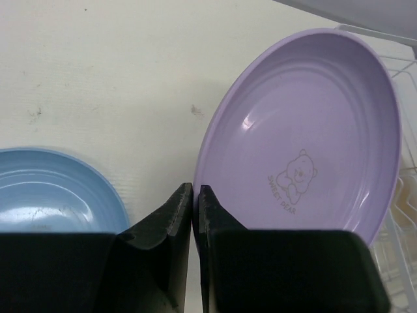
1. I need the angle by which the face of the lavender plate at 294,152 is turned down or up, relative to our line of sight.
down by 11°
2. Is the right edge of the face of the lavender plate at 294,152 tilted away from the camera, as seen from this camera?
yep
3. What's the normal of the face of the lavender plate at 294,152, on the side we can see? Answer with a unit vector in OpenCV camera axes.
(0.37, 0.16, -0.92)
